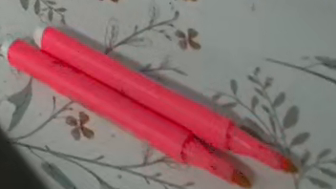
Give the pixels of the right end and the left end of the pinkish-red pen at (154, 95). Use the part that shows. (296, 172) and (39, 33)
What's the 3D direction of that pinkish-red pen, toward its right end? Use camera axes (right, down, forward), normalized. x=0.89, y=0.36, z=-0.28
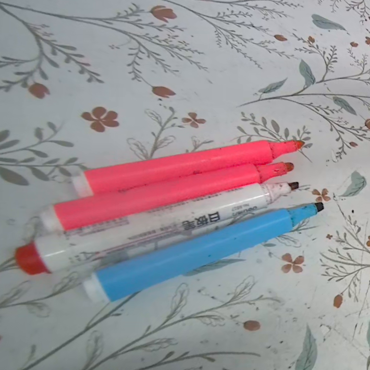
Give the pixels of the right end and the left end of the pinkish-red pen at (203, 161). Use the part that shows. (303, 143) and (73, 186)
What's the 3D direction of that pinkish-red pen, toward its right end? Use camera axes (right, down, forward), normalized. x=0.95, y=-0.28, z=0.13
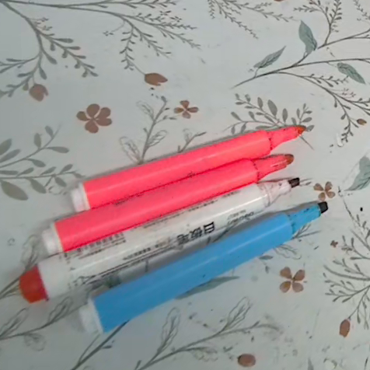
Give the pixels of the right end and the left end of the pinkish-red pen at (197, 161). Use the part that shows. (303, 129) and (72, 198)
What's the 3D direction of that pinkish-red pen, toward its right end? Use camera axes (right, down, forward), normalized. x=0.94, y=-0.29, z=0.19
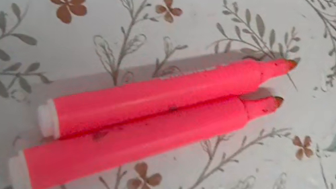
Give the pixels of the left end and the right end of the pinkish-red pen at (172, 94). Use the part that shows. (38, 125) and (296, 64)
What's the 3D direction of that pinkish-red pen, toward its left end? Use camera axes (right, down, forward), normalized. x=-0.92, y=0.20, z=-0.34
